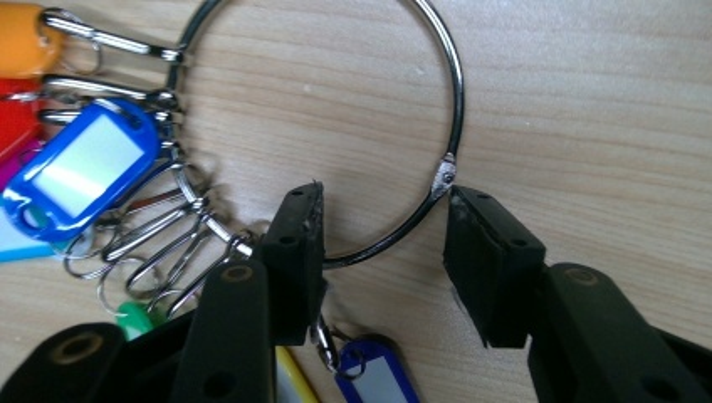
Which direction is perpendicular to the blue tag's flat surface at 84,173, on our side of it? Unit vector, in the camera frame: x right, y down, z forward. (0.08, 0.19, -0.98)
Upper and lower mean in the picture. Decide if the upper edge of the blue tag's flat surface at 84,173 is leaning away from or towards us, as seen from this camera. towards
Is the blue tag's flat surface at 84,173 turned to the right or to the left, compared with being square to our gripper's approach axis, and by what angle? 4 deg right
